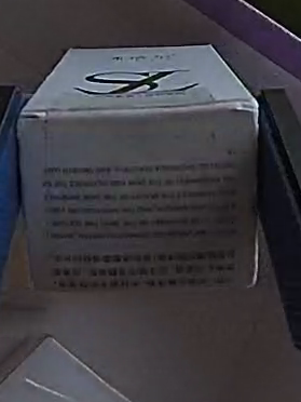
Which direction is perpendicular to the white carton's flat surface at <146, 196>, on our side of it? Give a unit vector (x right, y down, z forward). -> [0.00, 0.42, -0.91]
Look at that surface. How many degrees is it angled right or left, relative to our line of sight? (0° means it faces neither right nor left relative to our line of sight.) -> 0°.
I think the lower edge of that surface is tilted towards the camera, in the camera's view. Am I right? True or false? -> False.
